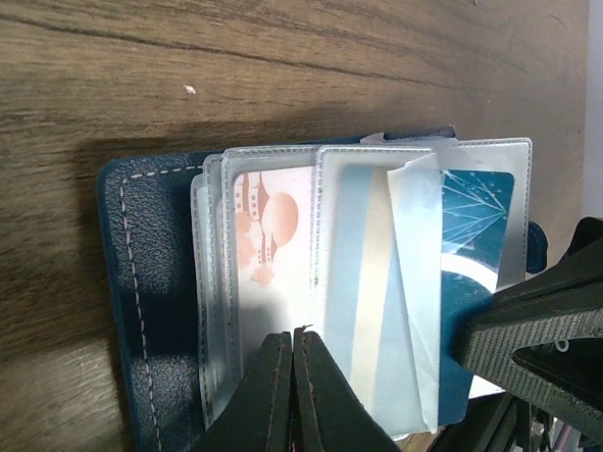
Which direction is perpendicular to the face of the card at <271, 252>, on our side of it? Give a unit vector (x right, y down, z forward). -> x=0.67, y=0.13, z=-0.73
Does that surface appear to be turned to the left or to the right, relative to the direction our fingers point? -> To the right
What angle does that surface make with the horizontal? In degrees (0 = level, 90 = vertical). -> 7°
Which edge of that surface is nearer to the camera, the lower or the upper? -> The upper edge
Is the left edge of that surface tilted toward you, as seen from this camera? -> Yes
